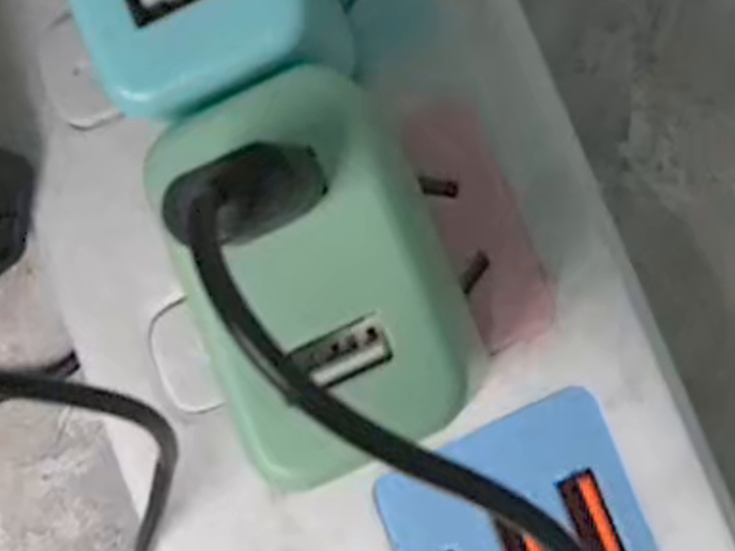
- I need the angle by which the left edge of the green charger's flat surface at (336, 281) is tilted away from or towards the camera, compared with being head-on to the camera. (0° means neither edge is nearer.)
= Away by 4°.
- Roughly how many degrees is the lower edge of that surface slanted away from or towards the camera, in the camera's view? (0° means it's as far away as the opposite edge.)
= Away by 3°.
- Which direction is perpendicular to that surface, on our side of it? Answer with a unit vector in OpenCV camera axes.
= (-0.05, 0.04, -1.00)
